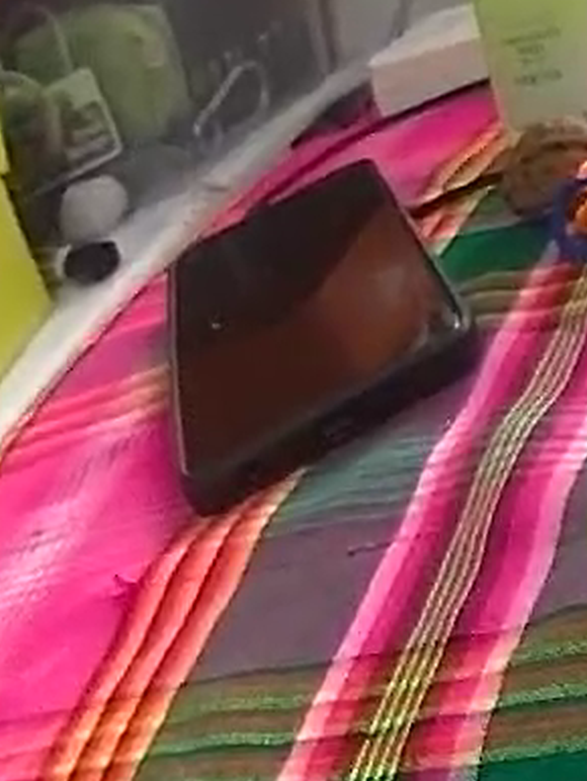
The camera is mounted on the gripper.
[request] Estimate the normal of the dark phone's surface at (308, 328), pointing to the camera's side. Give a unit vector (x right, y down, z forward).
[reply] x=-0.42, y=-0.80, z=-0.42
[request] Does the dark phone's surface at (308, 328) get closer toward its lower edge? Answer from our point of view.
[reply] Yes
